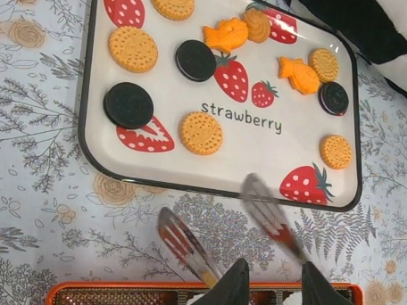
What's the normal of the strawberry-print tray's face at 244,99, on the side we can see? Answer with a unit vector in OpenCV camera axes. x=0.36, y=-0.29, z=-0.89
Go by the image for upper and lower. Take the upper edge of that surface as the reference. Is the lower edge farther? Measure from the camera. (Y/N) N
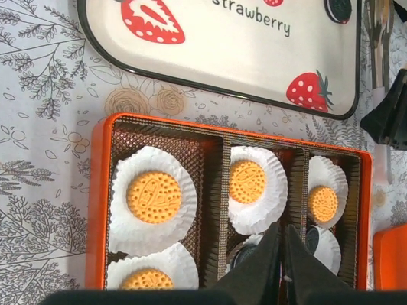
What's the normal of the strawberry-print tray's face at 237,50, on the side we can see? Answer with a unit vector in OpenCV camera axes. x=0.43, y=-0.06, z=-0.90
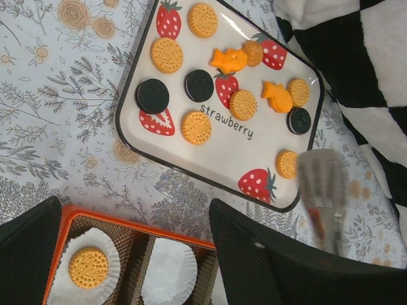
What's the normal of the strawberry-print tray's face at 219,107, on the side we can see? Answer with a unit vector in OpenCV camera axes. x=0.58, y=-0.04, z=-0.81
